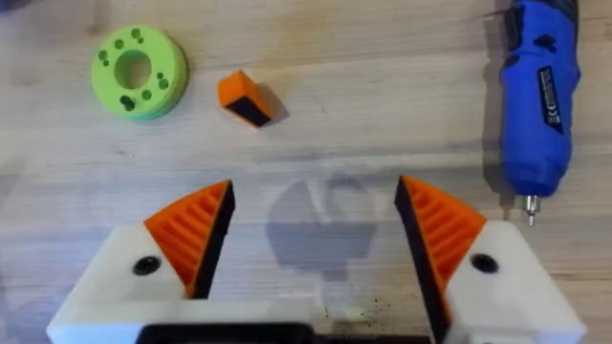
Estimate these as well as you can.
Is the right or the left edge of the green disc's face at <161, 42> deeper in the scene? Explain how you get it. Normal (right, down, forward): (-0.14, -0.04, -0.99)
Result: left
